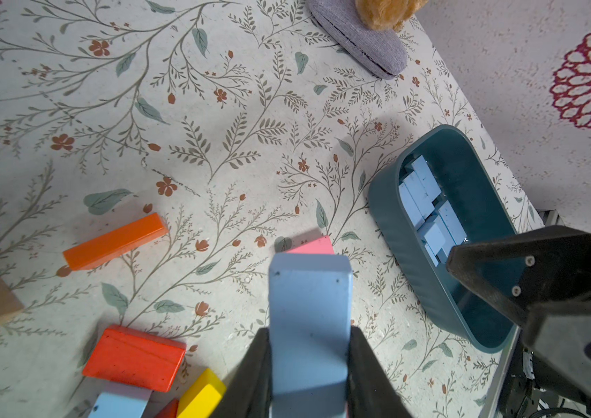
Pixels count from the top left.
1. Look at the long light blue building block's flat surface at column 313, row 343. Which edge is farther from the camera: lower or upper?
Lower.
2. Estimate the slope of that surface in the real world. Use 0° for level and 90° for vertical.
29°.
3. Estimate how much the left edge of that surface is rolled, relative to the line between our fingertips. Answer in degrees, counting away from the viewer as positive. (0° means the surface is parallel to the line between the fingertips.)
-3
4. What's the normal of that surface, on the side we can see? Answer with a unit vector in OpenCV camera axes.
x=-0.03, y=0.15, z=-0.99
